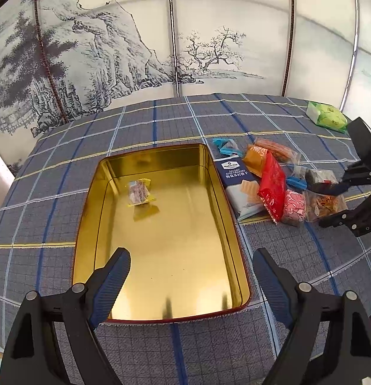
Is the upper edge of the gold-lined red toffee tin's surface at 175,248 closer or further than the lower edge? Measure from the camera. Further.
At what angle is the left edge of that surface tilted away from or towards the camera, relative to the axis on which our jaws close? Away from the camera by 3°.
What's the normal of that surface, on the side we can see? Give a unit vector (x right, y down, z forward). (-0.06, -0.65, -0.75)
